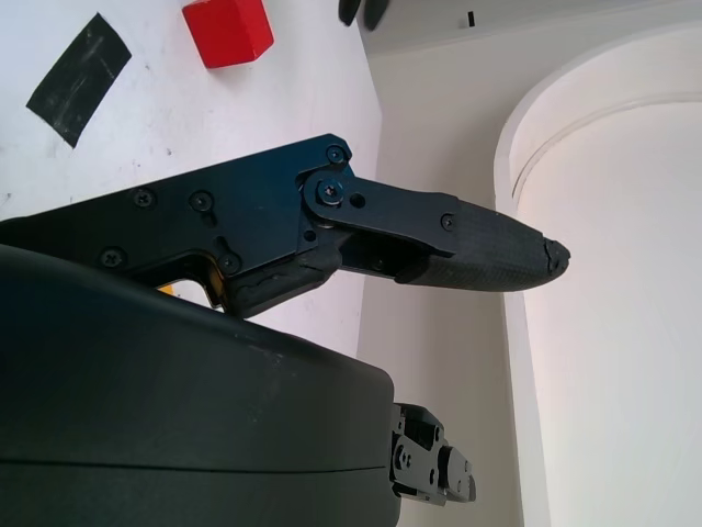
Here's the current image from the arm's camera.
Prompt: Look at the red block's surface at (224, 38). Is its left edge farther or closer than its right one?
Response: Farther

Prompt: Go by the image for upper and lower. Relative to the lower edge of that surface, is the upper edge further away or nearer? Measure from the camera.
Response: Nearer

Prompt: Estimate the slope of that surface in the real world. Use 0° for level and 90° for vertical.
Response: 87 degrees

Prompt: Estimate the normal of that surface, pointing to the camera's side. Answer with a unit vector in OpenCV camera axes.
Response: (-0.11, 0.69, -0.71)

